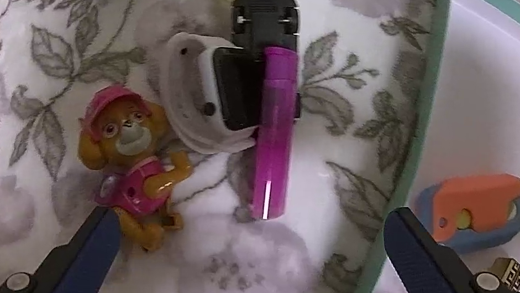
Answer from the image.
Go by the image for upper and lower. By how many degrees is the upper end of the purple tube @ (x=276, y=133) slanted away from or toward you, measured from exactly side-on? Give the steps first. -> Ends: upper (x=284, y=47); lower (x=266, y=220)
Axis, lower to upper (right, down, forward): [0.10, -0.98, -0.15]
Result: Toward me by 7°.
